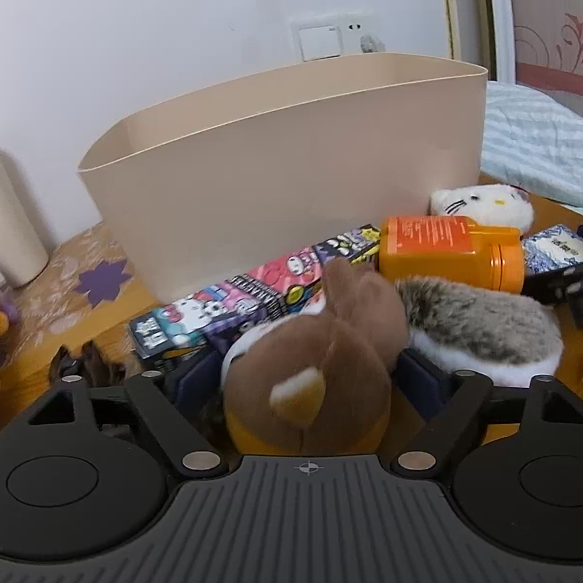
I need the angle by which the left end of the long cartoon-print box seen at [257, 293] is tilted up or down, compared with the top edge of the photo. down by 28°
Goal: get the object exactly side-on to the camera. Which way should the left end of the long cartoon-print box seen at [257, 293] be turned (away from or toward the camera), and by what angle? turn it away from the camera by 24°
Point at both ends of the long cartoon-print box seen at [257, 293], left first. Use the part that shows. [138, 357] and [377, 228]
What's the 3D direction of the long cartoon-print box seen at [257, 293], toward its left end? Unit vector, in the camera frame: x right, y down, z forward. x=-0.79, y=0.44, z=-0.42
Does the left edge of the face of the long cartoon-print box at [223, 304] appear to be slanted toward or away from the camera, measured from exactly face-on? away from the camera
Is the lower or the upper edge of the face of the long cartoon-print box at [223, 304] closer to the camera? the lower edge
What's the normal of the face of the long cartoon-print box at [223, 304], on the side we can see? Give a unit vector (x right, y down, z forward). x=-0.08, y=-0.78, z=-0.62
